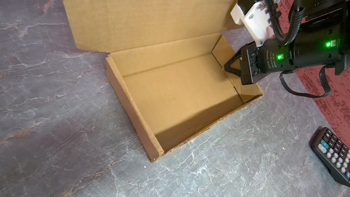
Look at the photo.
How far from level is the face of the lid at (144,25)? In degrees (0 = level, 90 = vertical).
89 degrees.
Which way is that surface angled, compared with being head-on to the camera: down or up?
Down.
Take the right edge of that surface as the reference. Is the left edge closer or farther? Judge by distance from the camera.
Closer.
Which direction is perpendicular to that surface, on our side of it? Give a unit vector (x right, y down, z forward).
(0.49, 0.82, -0.30)
